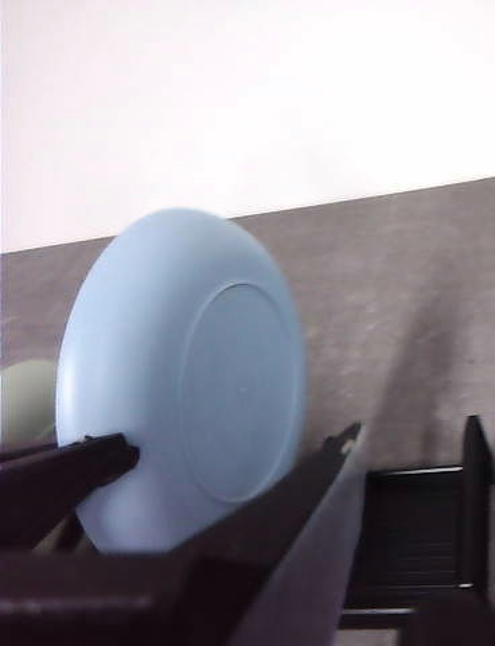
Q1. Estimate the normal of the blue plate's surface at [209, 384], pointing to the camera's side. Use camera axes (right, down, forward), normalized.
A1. [0.79, -0.09, -0.60]

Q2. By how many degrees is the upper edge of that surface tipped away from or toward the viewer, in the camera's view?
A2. 4 degrees away

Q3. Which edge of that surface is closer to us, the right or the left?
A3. left

